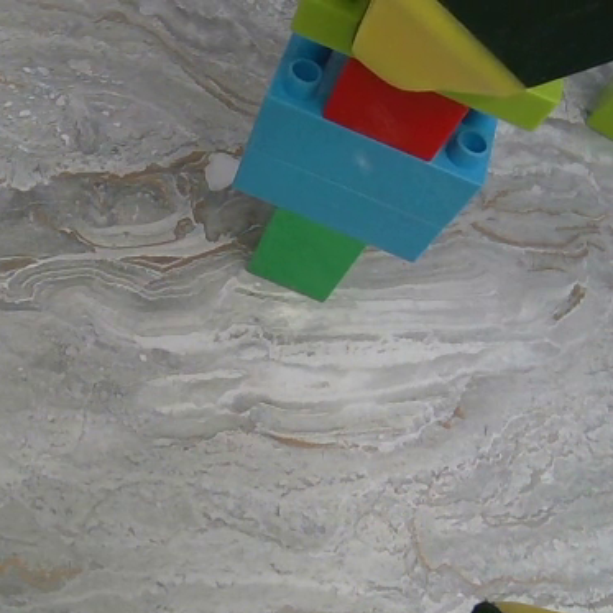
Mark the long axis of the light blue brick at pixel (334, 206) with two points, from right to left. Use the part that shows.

(430, 247) and (240, 167)

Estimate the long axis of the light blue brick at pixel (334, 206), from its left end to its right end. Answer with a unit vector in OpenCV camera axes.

[0.91, 0.41, 0.07]

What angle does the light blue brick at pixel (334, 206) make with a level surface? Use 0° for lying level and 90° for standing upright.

3 degrees.

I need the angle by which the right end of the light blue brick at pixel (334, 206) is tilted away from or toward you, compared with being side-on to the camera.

3 degrees away from me.

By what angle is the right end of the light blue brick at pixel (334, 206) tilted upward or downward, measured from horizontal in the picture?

23 degrees downward.

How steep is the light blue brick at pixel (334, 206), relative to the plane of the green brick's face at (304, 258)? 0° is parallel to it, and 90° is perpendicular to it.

2 degrees.

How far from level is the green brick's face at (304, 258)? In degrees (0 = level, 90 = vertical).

89 degrees.

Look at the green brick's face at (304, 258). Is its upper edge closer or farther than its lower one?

Closer.

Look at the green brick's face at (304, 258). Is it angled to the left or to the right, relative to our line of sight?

To the left.

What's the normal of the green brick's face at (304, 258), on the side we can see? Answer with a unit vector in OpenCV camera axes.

[-0.25, 0.77, -0.58]

